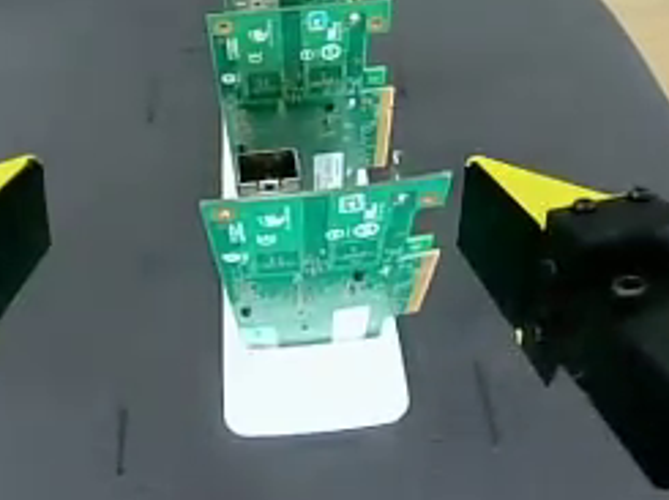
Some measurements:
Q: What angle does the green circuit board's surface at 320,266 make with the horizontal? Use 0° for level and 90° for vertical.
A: 89°
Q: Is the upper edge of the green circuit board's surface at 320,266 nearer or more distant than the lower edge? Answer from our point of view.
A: nearer
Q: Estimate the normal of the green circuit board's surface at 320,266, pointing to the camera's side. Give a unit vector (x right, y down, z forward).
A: (0.13, 0.87, -0.48)
